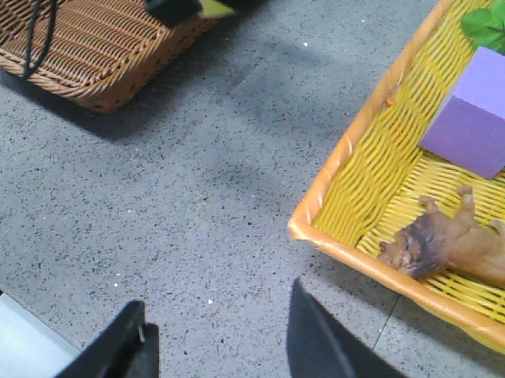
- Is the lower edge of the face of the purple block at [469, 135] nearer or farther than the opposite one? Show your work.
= Normal (right, down, forward): [-0.52, 0.70, -0.49]
Result: farther
